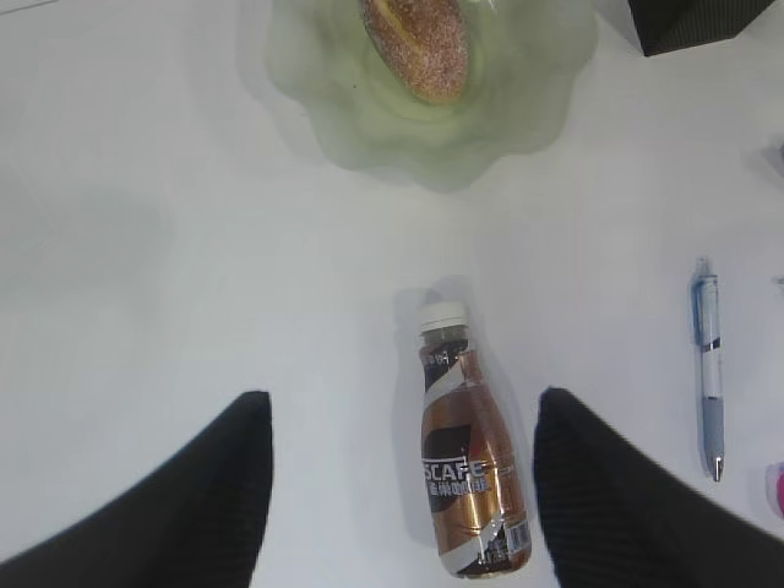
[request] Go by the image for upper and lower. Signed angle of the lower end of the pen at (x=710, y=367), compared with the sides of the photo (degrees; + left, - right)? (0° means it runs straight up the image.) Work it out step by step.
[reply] Ends: lower (x=716, y=480); upper (x=706, y=260)
Result: -3
